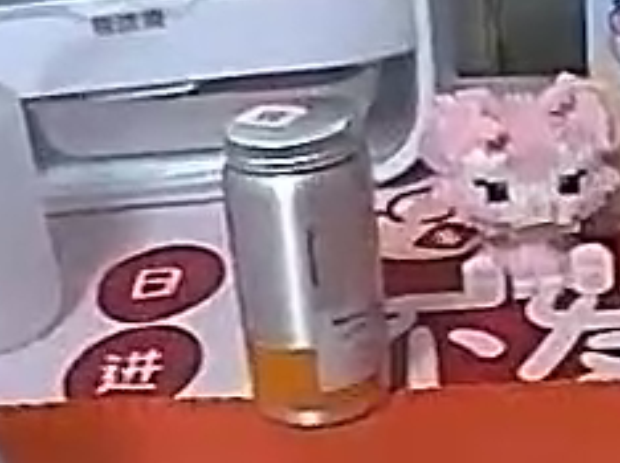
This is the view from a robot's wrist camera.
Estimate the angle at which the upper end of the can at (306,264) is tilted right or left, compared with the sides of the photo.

Left by 7 degrees

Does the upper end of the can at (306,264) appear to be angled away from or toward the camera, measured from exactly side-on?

Toward

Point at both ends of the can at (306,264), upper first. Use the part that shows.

(287,102) and (327,426)

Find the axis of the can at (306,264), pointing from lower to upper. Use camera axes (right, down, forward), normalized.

x=-0.11, y=-0.91, z=-0.39

